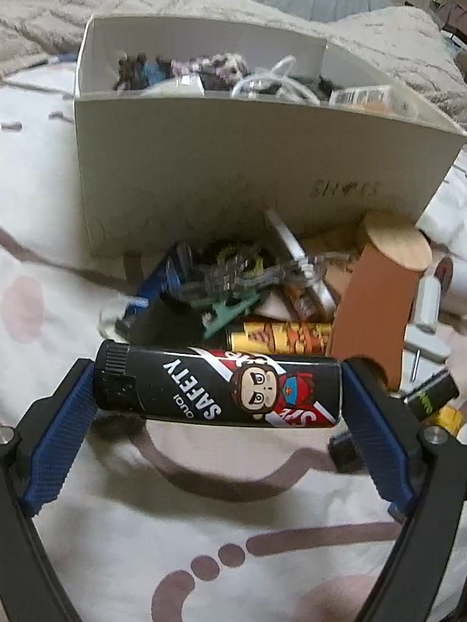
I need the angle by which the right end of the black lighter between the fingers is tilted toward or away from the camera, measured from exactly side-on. 0 deg.
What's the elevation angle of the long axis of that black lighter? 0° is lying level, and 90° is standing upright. 11 deg.
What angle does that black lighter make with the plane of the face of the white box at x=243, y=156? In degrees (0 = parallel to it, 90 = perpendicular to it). 19 deg.
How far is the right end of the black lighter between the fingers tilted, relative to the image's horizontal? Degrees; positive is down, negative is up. 4
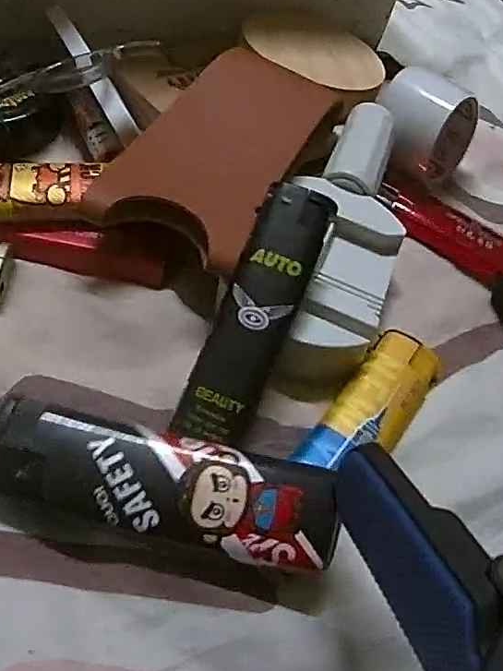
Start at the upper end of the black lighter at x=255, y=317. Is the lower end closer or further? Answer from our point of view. Closer.
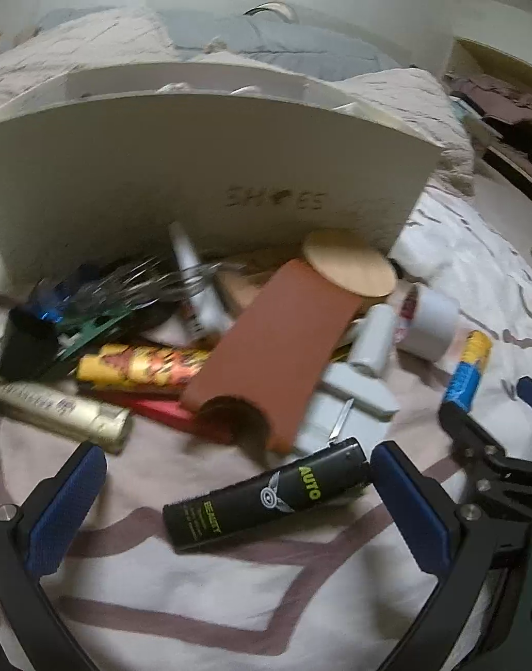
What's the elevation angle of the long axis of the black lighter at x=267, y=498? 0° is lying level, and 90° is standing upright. 19 deg.
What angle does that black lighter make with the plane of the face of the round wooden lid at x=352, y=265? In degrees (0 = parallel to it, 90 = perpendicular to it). 21 deg.
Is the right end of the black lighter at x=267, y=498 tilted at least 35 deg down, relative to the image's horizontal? No.
